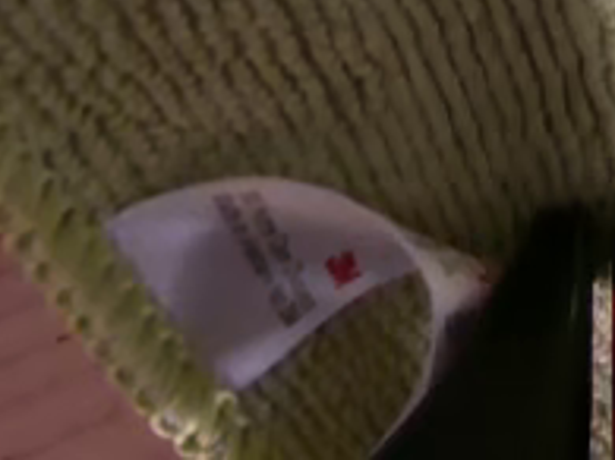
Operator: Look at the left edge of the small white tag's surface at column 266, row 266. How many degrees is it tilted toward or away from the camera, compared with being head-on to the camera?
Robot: toward the camera by 1 degree
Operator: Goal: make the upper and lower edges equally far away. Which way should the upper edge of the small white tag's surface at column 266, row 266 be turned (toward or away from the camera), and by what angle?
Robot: turn it away from the camera by 41 degrees
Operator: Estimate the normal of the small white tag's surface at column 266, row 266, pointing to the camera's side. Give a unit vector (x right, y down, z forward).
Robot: x=0.05, y=0.63, z=-0.77
